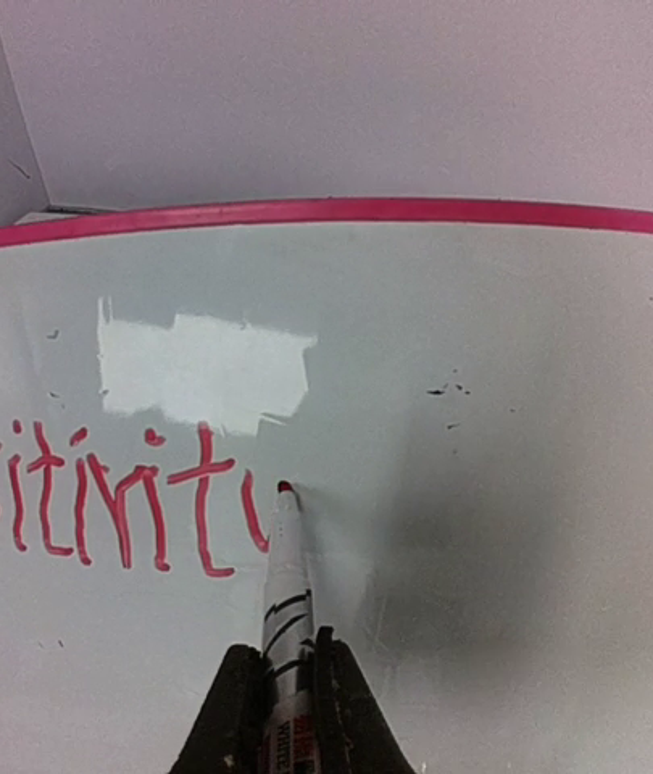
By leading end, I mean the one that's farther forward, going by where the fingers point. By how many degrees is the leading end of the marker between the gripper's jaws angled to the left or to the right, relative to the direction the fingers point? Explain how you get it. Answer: Ends: upper (286,481); lower (288,773)
Axis, lower to upper (right, down, forward): [-0.07, -0.28, 0.96]
Fingers: [-0.07, -0.44, 0.89]
Result: 0 degrees
